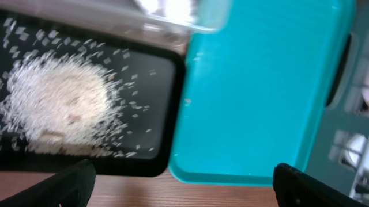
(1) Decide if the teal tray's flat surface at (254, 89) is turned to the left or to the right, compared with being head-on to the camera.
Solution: Right.
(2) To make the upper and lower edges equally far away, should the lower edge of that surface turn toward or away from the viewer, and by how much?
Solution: Turn it toward the viewer by 7°.
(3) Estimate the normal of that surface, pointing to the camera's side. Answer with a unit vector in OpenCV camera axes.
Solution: x=0.27, y=0.16, z=-0.95
